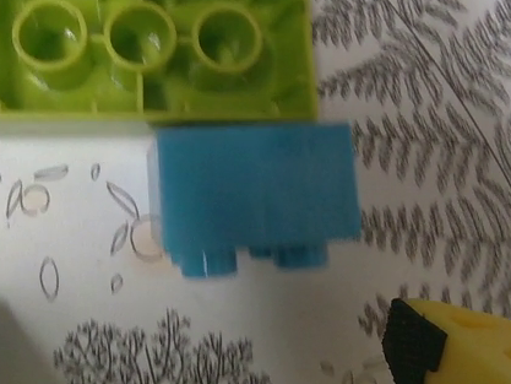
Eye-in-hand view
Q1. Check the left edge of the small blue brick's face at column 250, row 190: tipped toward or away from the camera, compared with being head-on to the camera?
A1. toward the camera

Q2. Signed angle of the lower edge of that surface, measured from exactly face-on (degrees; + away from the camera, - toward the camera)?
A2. -1

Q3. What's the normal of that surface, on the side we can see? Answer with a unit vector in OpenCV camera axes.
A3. x=0.27, y=-0.02, z=-0.96

